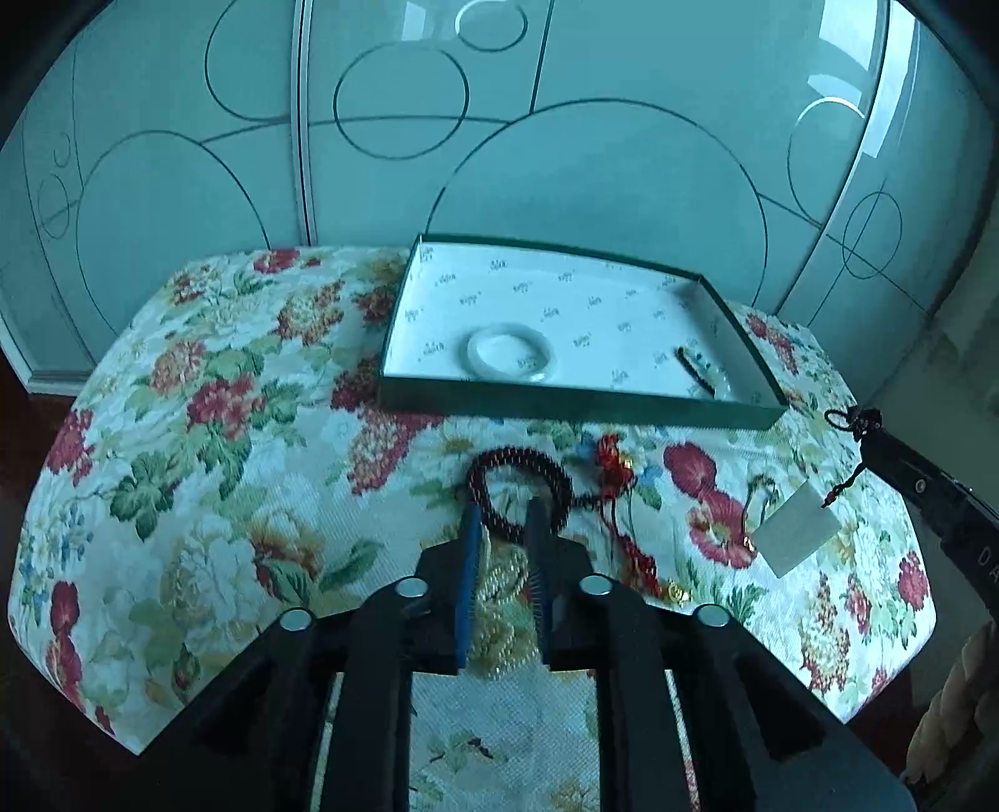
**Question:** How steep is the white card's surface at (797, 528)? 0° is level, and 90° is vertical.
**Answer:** 69°

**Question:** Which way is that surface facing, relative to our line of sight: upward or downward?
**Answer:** down

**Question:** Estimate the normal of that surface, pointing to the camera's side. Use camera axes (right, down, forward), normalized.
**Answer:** (-0.73, 0.10, -0.68)

